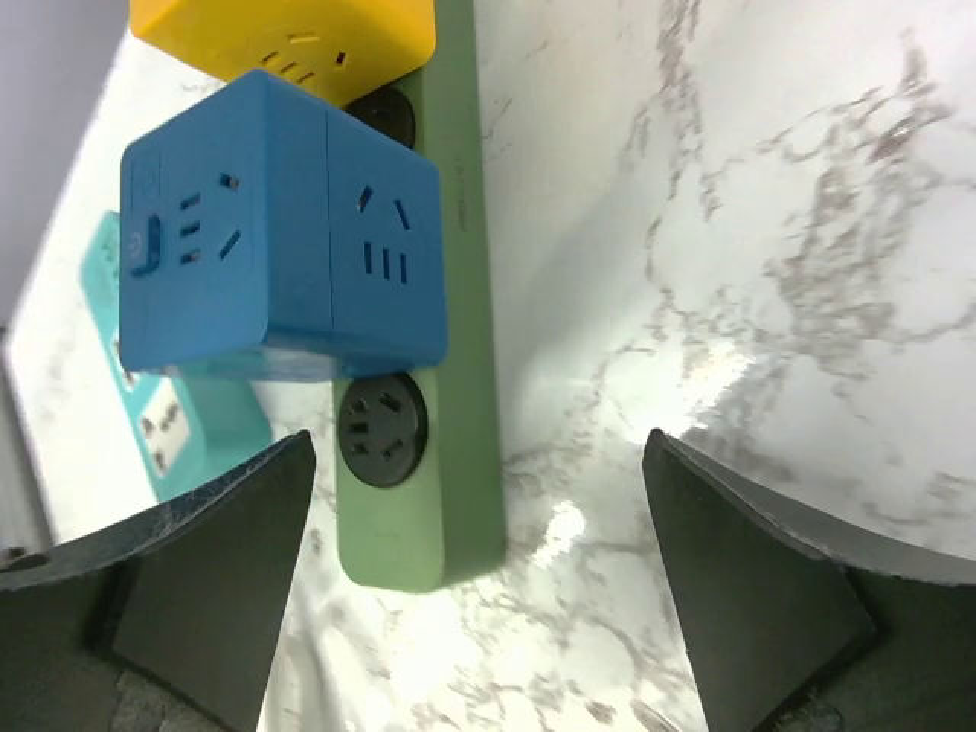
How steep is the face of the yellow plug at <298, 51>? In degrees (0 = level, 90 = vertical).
90°.

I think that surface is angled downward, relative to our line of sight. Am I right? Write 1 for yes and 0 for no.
1

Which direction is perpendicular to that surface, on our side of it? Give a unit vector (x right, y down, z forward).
x=0.12, y=0.98, z=-0.17

